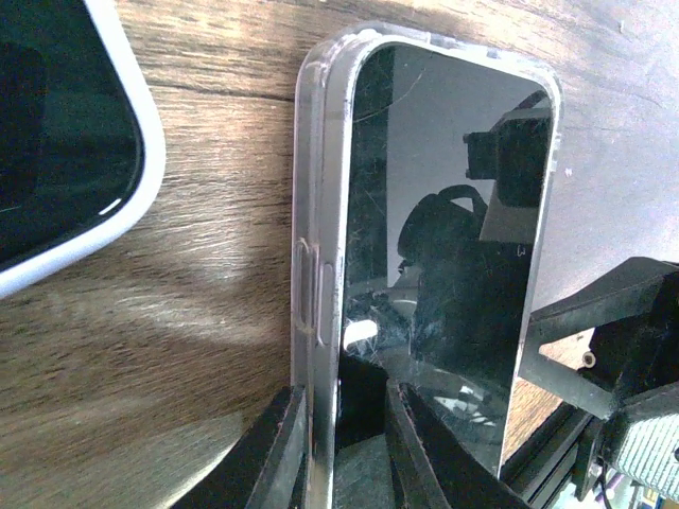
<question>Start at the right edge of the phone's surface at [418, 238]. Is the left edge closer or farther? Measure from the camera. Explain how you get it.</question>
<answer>Normal (right, down, forward): x=0.58, y=0.20, z=-0.79
Result: closer</answer>
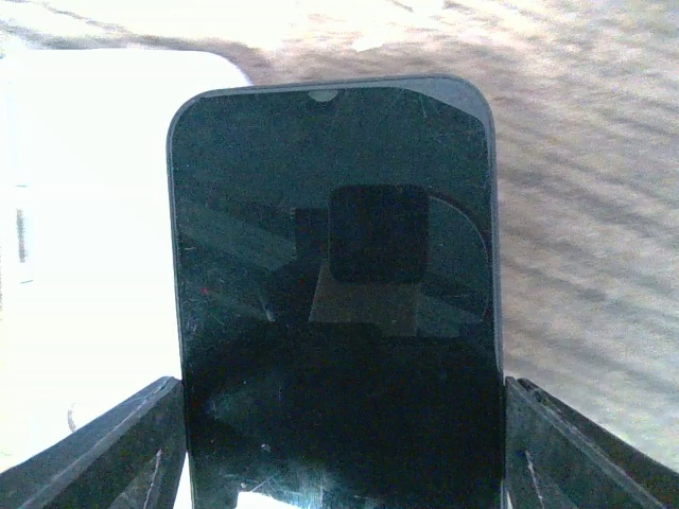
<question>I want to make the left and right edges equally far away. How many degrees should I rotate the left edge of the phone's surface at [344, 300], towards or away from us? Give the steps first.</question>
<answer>Normal (right, down, forward): x=-0.07, y=0.05, z=-1.00
Result: turn it towards us by 4 deg</answer>
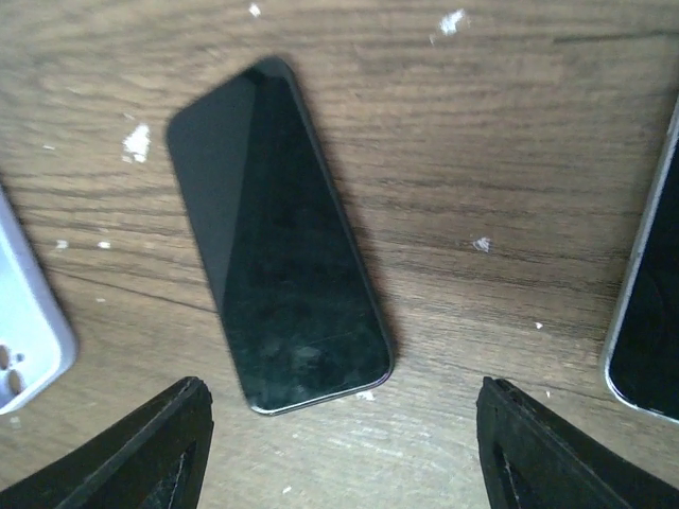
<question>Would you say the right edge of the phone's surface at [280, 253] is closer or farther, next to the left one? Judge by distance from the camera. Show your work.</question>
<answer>Normal (right, down, forward): x=-0.34, y=-0.01, z=-0.94
Result: closer</answer>
